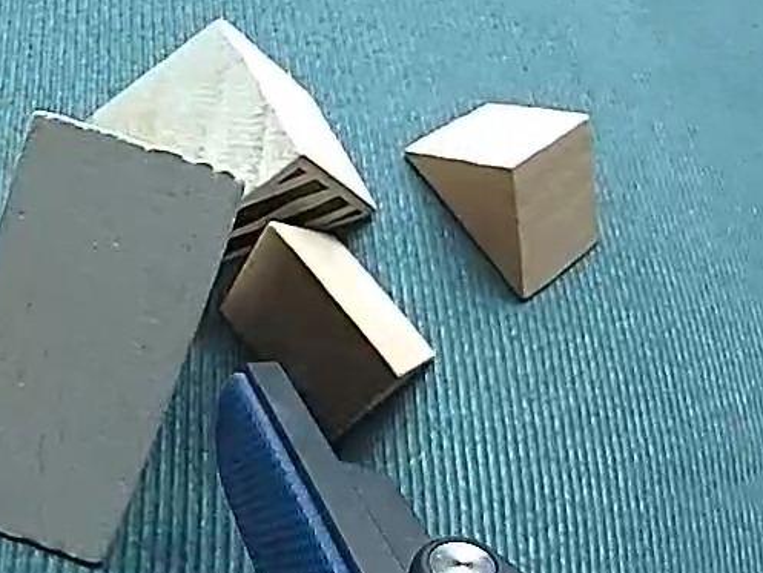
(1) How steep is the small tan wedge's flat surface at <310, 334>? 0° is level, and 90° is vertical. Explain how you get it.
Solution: Normal (right, down, forward): (-0.56, 0.46, -0.69)
Up: (0.40, -0.48, -0.78)
Result: 84°
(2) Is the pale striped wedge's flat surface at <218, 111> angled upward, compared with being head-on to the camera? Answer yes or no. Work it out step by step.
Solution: Normal (right, down, forward): (-0.26, -0.18, -0.95)
Result: yes
